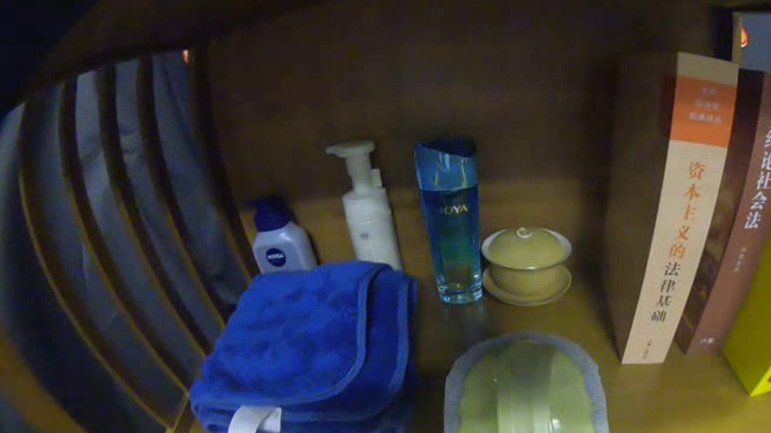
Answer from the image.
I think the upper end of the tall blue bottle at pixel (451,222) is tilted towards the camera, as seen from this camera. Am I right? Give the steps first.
Ends: upper (443,139); lower (461,305)
Axis, lower to upper (right, down, forward): [-0.18, -0.88, -0.43]
Result: yes
